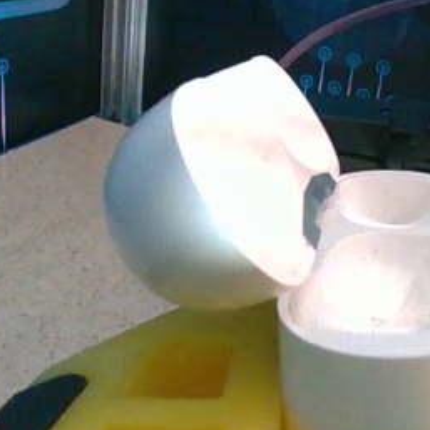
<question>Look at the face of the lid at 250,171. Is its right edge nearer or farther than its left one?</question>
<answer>farther</answer>
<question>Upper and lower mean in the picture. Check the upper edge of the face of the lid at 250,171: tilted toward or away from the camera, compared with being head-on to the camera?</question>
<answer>away</answer>
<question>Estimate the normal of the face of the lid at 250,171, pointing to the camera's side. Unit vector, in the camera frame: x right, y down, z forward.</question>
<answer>[0.59, -0.50, -0.64]</answer>
